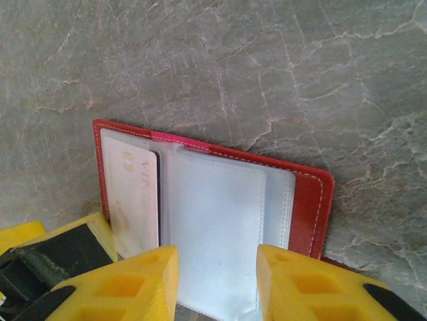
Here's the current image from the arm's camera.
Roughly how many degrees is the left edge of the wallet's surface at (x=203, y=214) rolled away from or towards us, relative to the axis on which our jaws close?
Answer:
31 deg away from us
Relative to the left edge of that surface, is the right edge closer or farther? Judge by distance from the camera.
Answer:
closer
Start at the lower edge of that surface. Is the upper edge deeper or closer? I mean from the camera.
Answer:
closer
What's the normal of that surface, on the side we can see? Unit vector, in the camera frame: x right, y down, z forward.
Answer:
[-0.53, 0.19, -0.82]
